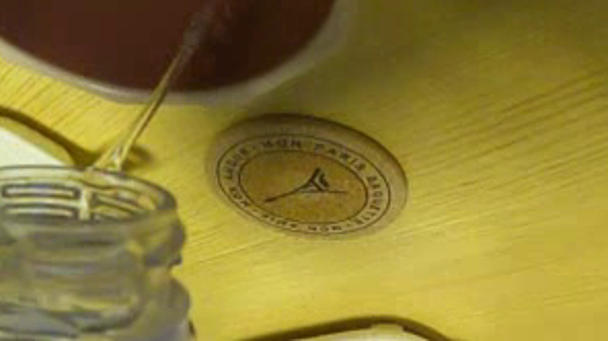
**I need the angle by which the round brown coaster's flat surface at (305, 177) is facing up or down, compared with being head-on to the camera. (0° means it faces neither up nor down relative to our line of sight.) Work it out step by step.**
Normal (right, down, forward): (-0.22, 0.77, -0.60)
Result: 53° down.

